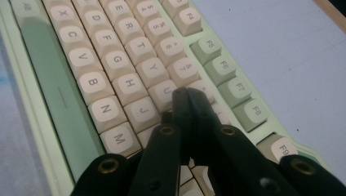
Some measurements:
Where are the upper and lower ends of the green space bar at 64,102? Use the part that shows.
32,22 and 93,172
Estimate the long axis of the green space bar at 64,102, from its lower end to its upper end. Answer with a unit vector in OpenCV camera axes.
(-0.49, -0.83, 0.25)
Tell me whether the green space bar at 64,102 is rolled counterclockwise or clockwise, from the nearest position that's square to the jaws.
Counterclockwise.
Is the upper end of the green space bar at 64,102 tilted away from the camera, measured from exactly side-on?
Yes.
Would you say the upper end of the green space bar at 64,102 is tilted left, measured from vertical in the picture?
Yes.
